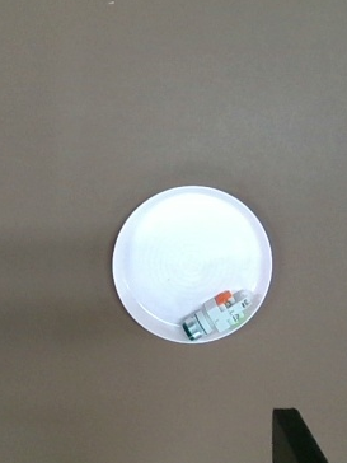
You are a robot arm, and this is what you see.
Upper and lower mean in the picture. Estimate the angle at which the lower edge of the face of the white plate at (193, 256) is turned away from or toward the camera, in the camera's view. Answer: Away from the camera by 10°.
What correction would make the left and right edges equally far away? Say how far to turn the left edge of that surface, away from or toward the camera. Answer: Turn it away from the camera by 4°.
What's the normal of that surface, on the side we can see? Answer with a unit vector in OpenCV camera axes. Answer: (0.03, 0.12, -0.99)
